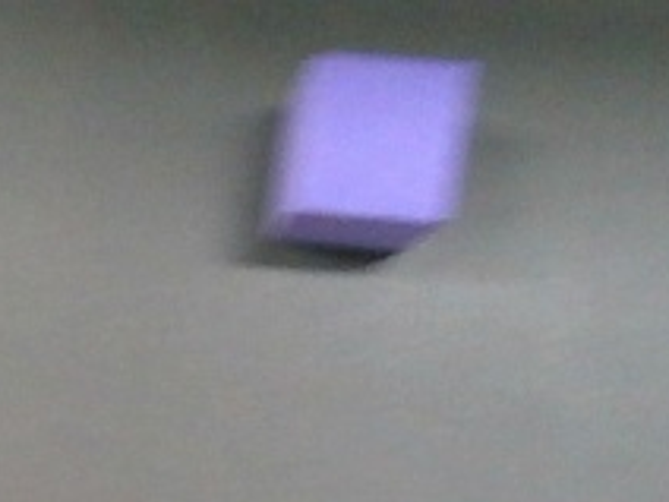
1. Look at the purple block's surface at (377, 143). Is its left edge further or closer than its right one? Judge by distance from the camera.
Closer.
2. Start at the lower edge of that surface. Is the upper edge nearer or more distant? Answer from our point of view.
More distant.
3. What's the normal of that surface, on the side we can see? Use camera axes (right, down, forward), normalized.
[0.14, -0.18, -0.97]
